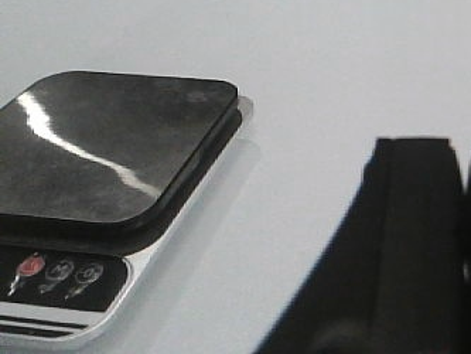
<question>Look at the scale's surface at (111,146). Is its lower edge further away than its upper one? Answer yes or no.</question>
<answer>No</answer>
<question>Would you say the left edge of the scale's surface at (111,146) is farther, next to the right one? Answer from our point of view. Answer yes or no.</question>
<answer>Yes</answer>
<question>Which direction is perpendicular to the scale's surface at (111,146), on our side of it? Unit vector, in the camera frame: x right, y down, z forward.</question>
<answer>(-0.12, -0.80, -0.59)</answer>
